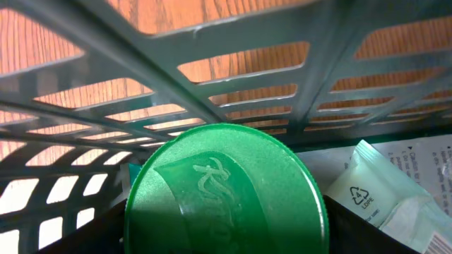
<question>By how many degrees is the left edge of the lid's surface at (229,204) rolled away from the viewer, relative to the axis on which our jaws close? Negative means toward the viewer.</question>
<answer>7</answer>
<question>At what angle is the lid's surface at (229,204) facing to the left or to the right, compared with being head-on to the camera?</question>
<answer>Left by 6 degrees.</answer>
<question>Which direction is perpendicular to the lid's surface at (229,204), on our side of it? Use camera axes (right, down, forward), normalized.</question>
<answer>(-0.12, -0.12, -0.99)</answer>
